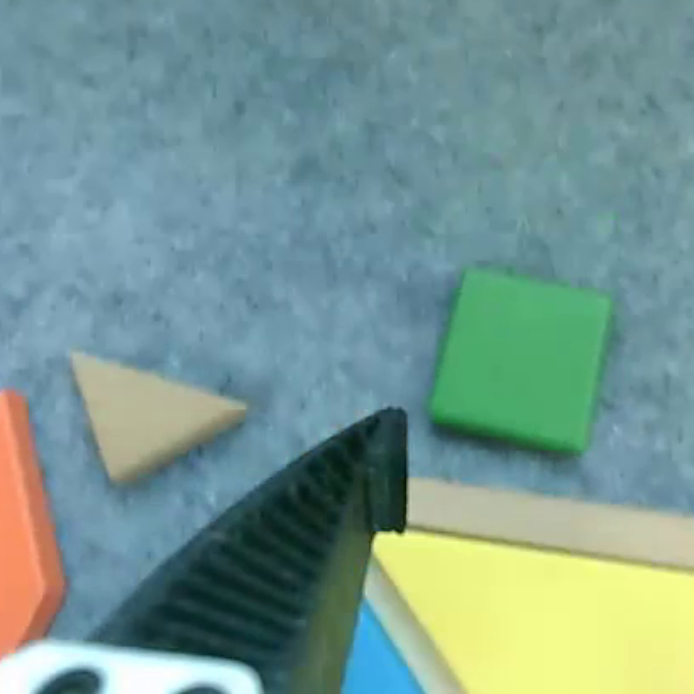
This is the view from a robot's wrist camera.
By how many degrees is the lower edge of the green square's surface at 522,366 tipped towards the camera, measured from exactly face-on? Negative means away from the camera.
13
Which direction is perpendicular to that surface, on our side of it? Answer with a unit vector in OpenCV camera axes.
[-0.25, -0.25, -0.94]
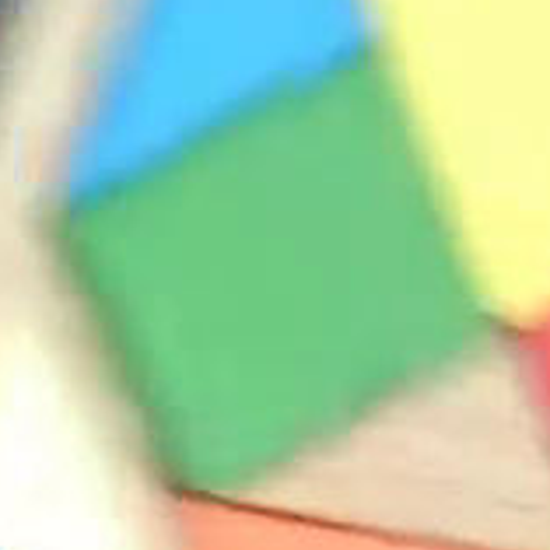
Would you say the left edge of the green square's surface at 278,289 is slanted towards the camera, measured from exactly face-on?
yes
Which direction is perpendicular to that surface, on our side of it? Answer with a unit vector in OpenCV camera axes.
[0.43, 0.23, -0.87]
